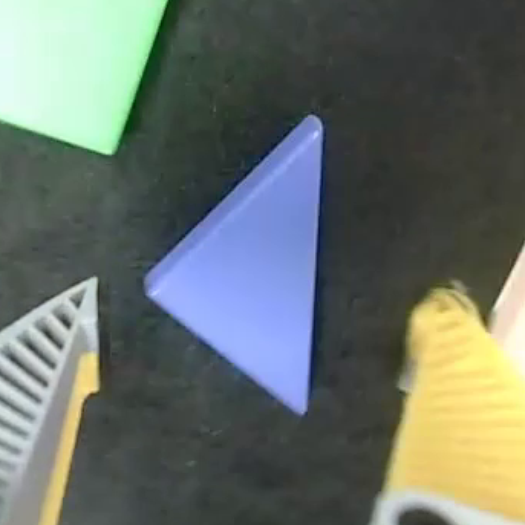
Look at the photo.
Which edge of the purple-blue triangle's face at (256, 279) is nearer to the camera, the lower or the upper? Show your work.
Normal (right, down, forward): x=0.23, y=0.40, z=-0.89
Result: upper
